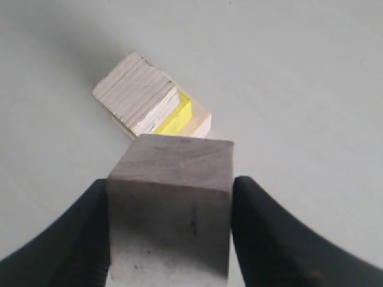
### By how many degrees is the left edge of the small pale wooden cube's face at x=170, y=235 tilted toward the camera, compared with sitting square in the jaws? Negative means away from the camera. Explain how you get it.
Normal (right, down, forward): (-0.14, 0.34, -0.93)
Line between the fingertips: (1.00, 0.02, 0.09)
Result: -12

